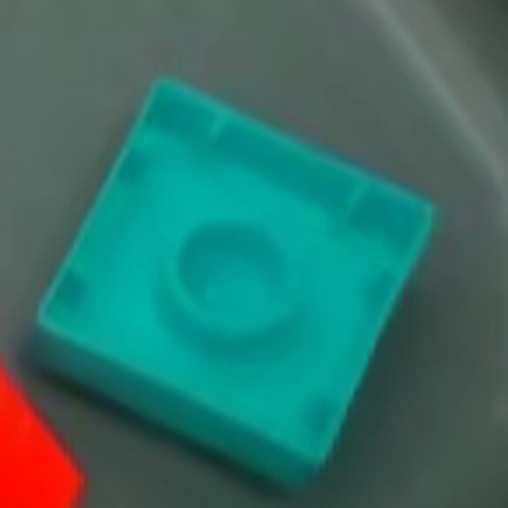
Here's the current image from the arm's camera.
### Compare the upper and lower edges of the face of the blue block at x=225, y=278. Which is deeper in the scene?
the upper edge

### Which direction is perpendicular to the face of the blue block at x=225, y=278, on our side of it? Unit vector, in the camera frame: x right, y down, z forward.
x=0.23, y=-0.47, z=-0.85

